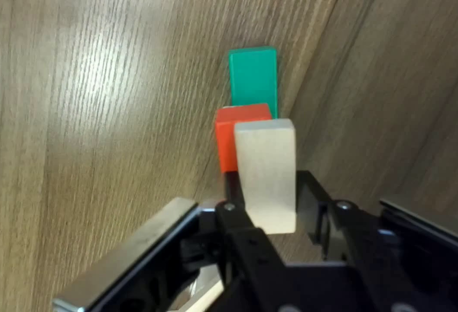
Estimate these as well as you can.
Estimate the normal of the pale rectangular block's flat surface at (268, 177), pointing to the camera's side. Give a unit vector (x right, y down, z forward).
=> [0.03, 0.33, -0.94]
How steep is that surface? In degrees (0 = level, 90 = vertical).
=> 4 degrees
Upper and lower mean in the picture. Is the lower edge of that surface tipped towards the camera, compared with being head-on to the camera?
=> No
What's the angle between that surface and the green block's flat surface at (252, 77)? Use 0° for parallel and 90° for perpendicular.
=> 3 degrees
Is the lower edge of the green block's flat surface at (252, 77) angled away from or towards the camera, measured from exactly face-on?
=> Away
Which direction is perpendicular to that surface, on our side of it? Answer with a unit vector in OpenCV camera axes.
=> [0.00, 0.38, -0.92]
